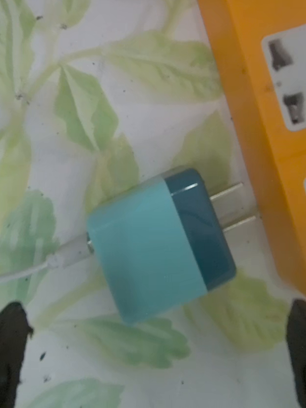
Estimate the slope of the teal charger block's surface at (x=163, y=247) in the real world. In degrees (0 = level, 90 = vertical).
7°.

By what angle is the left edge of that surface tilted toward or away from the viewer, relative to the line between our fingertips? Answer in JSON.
{"direction": "toward", "degrees": 1}

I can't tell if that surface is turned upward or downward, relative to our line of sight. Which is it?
Down.

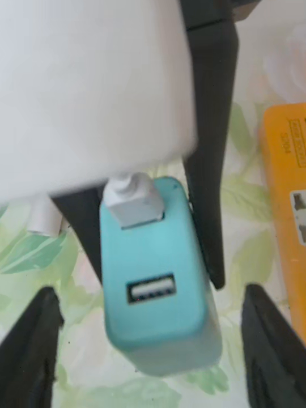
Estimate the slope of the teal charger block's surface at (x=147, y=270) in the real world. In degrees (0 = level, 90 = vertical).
10°.

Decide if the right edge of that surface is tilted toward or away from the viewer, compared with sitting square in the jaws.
Toward.

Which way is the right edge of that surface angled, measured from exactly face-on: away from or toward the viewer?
Toward.

